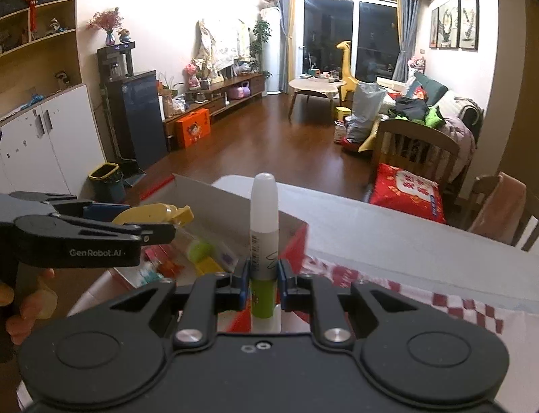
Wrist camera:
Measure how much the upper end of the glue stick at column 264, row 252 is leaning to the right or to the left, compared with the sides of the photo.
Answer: To the right by 1°
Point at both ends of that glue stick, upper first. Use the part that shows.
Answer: column 266, row 173 and column 263, row 330
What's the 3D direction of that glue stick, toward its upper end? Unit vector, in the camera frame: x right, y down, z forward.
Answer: (0.02, -1.00, 0.01)
